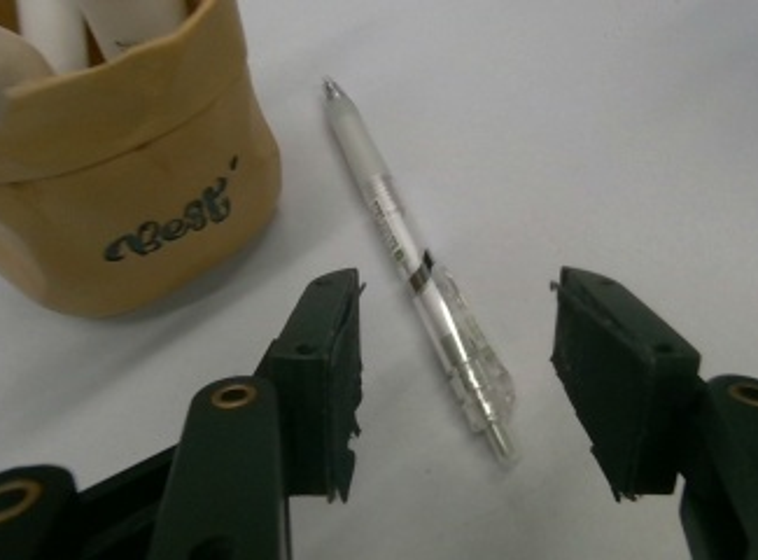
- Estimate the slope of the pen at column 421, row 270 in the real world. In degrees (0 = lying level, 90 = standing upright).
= 0°.
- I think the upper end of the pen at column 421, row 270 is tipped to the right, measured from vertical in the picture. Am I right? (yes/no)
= No.
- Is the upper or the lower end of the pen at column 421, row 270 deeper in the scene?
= Upper.
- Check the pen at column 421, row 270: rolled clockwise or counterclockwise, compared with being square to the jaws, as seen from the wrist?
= CCW.
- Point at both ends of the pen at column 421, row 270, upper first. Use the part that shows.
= column 321, row 82 and column 519, row 459
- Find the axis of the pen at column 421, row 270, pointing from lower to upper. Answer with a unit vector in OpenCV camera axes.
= (-0.40, -0.82, 0.40)
